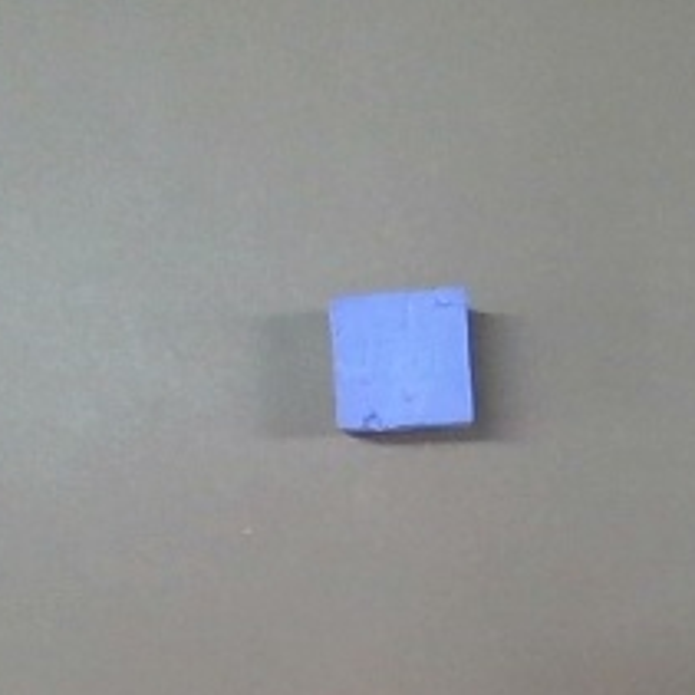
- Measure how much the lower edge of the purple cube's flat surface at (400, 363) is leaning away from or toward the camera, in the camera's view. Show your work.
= Normal (right, down, forward): x=-0.05, y=-0.10, z=-0.99
Result: 5° toward.
